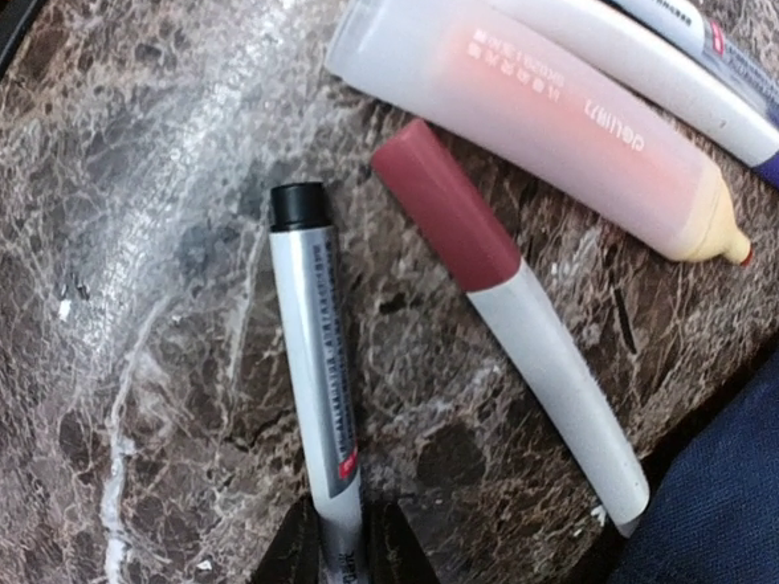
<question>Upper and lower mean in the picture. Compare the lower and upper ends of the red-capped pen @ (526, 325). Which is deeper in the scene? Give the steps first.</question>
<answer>Ends: upper (391, 136); lower (641, 528)
Axis, lower to upper (right, down, forward): [-0.60, -0.75, -0.29]
Result: Lower</answer>
